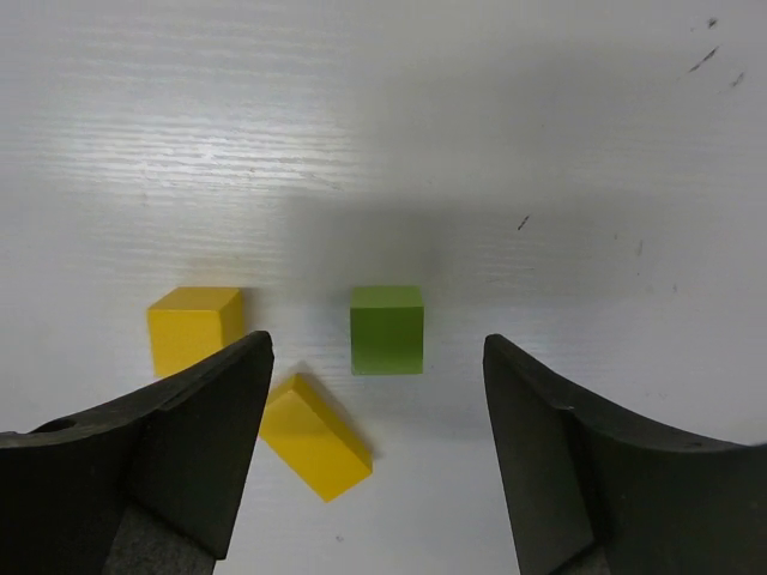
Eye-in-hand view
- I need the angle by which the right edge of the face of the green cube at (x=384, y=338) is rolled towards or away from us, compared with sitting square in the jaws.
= Away from us by 2°.
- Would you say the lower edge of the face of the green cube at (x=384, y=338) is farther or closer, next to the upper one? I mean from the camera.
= Farther.
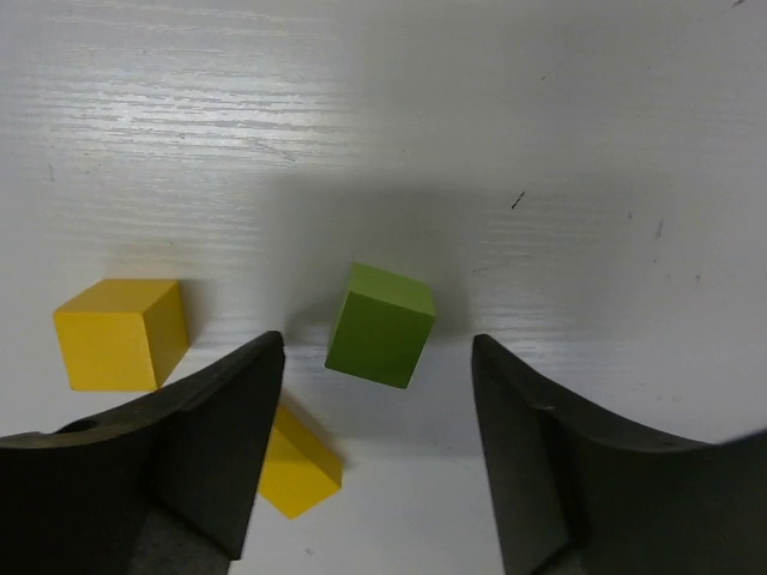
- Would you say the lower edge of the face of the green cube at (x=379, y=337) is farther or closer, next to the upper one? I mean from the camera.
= Farther.
